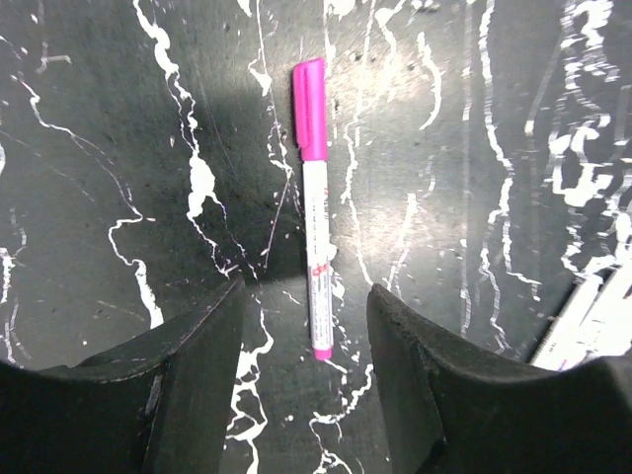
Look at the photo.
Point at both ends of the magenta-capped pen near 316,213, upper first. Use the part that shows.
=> 308,59 and 324,360
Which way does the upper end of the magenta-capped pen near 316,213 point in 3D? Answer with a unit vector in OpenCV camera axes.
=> (-0.05, -0.95, -0.31)
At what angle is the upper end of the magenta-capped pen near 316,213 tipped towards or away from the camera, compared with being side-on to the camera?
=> 17° towards
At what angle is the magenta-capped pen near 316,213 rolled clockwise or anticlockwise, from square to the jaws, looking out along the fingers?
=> 4° anticlockwise
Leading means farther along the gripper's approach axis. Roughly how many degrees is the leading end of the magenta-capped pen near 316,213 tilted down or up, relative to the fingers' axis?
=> 59° up
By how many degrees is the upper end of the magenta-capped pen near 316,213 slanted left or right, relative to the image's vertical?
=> 3° left
